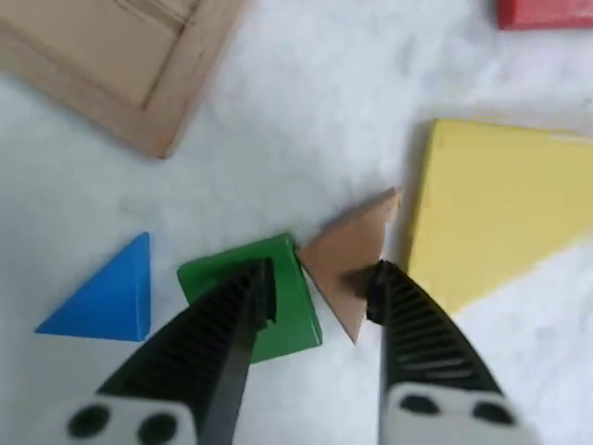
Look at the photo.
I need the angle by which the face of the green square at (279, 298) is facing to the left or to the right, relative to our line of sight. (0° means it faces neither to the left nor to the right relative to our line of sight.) 9 deg to the left
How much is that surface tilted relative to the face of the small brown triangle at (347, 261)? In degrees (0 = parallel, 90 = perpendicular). 2 deg
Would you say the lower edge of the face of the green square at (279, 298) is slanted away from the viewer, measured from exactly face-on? yes
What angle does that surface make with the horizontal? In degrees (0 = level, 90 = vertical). 2 deg
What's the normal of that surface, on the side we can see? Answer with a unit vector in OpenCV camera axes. x=-0.11, y=0.22, z=-0.97
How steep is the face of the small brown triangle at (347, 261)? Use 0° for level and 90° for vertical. 1 deg
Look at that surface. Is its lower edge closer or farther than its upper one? farther
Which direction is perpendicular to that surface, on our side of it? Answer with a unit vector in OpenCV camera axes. x=-0.08, y=0.23, z=-0.97
